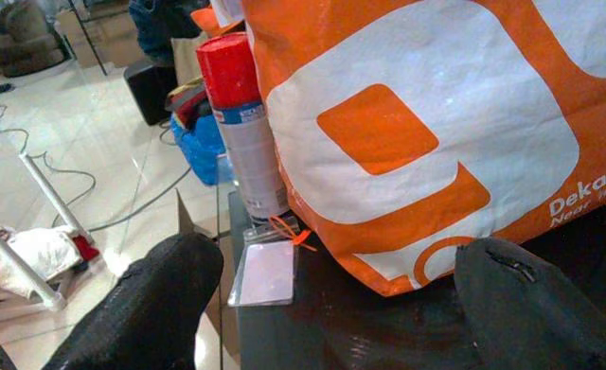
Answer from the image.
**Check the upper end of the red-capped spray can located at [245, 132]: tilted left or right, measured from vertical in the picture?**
left

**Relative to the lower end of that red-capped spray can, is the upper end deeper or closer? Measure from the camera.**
closer

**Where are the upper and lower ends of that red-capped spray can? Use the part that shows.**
[217, 37] and [269, 218]

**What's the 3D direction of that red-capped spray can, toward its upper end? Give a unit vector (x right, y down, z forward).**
(-0.16, -0.81, -0.56)

